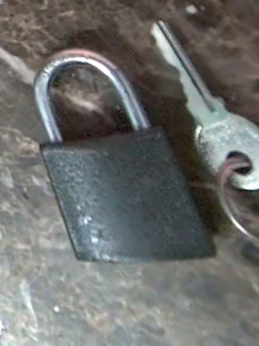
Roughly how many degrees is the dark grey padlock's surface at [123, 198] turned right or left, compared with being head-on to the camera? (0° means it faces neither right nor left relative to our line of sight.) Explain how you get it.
Normal (right, down, forward): [-0.11, 0.21, -0.97]
Result: Left by 7°.
